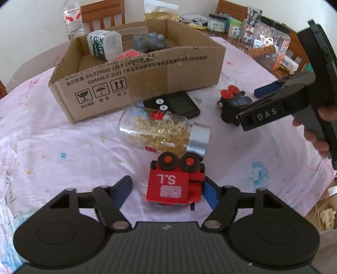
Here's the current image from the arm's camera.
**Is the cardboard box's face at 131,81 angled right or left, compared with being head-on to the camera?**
Right.

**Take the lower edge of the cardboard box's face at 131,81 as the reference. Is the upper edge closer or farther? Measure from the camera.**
Closer.

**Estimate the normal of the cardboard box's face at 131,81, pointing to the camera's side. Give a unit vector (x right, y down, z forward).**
[0.37, 0.76, -0.54]

